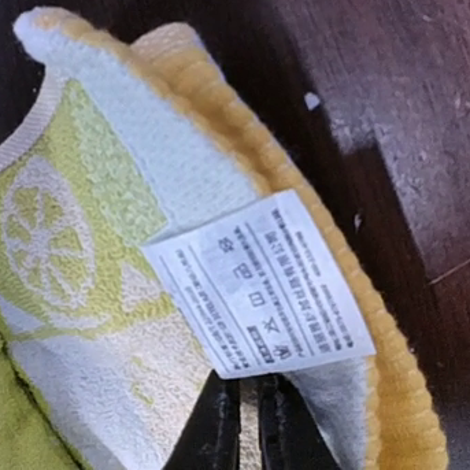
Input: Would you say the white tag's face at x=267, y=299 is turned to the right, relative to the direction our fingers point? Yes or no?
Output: No.
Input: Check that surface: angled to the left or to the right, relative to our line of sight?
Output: To the left.
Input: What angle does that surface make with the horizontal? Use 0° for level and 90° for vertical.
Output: 8 deg.
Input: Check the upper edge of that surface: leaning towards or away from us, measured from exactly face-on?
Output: Towards us.
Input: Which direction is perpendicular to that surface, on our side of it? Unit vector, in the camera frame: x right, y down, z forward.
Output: [-0.45, 0.35, -0.82]
